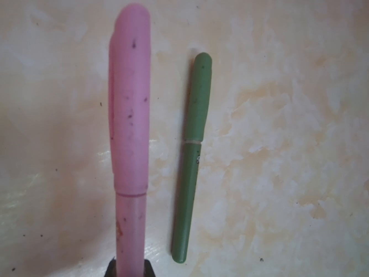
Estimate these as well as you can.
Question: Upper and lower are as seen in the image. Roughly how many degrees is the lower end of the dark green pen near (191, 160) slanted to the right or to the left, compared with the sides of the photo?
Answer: left by 7 degrees

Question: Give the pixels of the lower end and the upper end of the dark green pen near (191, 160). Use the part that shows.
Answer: (177, 262) and (205, 52)

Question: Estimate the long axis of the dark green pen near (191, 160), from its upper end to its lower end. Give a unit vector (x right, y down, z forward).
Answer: x=-0.12, y=0.98, z=-0.15

